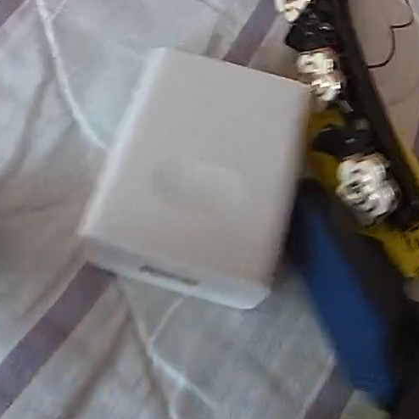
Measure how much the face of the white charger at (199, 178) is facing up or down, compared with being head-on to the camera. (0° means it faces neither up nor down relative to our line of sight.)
25° up.
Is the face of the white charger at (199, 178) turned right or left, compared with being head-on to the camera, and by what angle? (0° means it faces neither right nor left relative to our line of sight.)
5° right.
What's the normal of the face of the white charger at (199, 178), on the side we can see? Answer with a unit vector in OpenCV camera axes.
x=0.10, y=-0.37, z=-0.92
